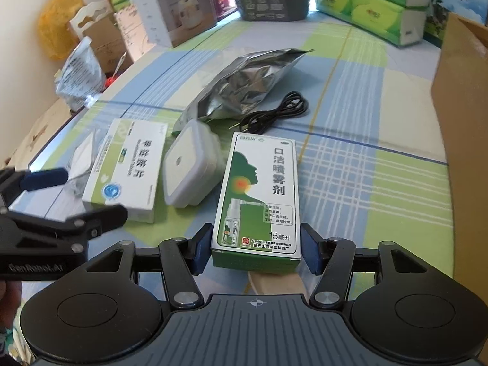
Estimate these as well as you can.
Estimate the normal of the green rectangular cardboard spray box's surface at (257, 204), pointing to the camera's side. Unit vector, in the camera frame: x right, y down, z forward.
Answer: [-0.01, -0.60, -0.80]
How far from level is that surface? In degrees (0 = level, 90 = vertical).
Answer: 11 deg
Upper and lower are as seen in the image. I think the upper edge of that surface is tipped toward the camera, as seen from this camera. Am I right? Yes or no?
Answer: no
